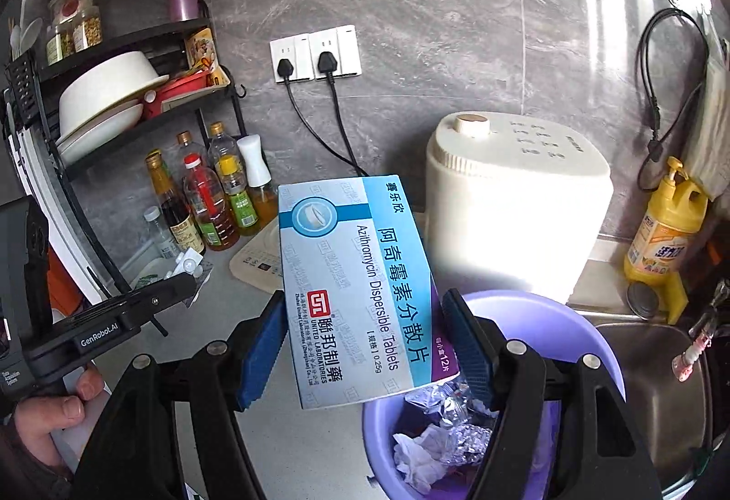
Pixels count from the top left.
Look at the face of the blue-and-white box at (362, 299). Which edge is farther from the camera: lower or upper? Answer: Upper
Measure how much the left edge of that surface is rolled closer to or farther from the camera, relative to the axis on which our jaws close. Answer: 6 degrees closer
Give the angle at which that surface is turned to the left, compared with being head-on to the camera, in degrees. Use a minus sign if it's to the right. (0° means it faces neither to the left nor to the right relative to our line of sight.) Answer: -6
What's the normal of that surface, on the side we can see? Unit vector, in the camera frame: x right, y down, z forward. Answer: x=0.11, y=-0.42, z=-0.90
